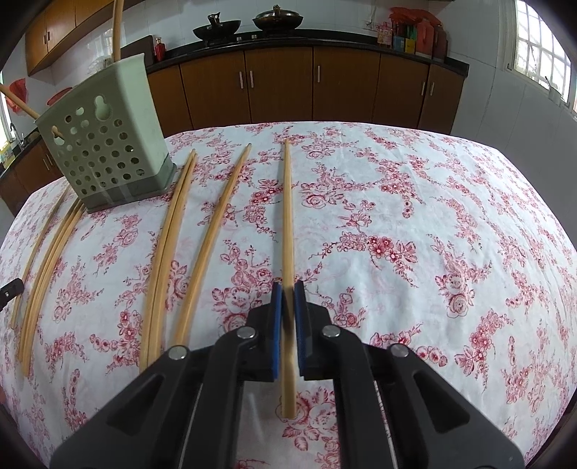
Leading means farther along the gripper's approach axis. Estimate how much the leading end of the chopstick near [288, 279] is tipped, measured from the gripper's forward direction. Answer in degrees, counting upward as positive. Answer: 36
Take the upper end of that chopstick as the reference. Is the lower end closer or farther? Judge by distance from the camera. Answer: Closer.
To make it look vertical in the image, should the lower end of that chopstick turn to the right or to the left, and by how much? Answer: 0 degrees.
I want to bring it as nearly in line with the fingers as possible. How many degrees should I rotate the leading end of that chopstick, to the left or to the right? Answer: 0 degrees.
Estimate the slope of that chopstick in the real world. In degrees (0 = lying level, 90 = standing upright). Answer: 0 degrees.
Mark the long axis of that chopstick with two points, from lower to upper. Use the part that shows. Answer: [289, 418] and [287, 139]
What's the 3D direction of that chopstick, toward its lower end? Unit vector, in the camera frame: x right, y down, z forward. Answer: (0.01, 0.77, -0.64)
